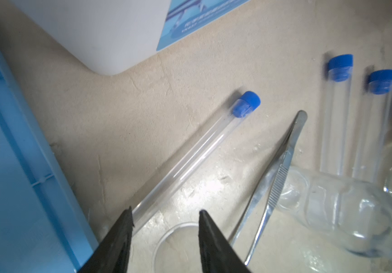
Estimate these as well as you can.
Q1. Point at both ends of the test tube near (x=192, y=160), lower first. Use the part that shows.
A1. (x=128, y=227) and (x=255, y=93)

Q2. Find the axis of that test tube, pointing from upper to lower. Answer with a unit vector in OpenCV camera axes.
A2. x=-0.70, y=0.69, z=-0.20

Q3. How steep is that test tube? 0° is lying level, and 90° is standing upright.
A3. 1°

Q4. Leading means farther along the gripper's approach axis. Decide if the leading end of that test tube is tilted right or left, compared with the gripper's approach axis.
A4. Right

